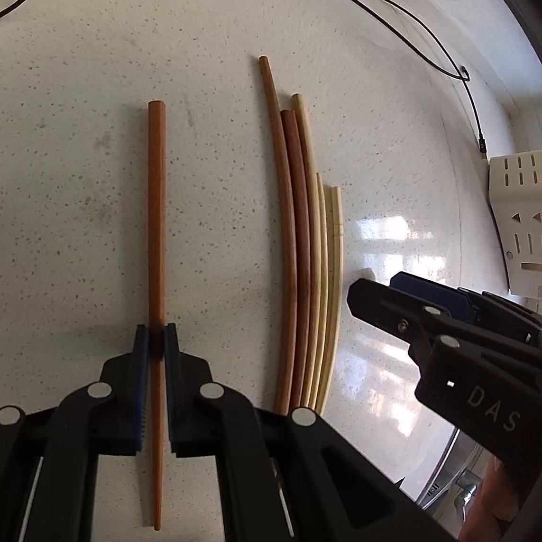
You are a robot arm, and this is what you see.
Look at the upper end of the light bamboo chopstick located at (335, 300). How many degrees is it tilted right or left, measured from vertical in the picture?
4 degrees right
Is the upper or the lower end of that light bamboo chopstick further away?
lower
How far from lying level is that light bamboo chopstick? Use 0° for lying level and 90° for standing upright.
0 degrees
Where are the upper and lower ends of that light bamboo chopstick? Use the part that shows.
(334, 186) and (318, 413)
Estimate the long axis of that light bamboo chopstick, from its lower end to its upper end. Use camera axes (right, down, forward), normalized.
x=0.01, y=-1.00, z=-0.08
